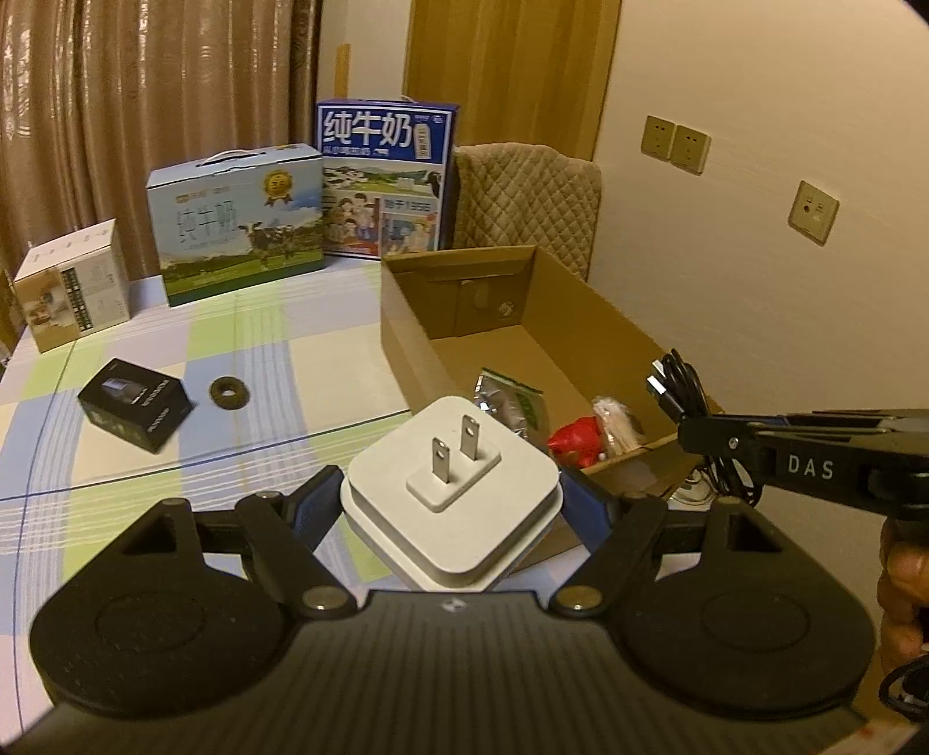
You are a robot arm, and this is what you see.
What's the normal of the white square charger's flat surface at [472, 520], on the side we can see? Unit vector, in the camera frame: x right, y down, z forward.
[0.09, -0.74, -0.66]
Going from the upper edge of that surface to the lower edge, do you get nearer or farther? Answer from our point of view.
nearer
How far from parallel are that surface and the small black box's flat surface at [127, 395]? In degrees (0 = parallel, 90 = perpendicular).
3°
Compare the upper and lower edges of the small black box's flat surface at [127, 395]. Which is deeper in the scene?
upper
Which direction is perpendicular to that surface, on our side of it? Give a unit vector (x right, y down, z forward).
[0.14, -0.75, -0.65]
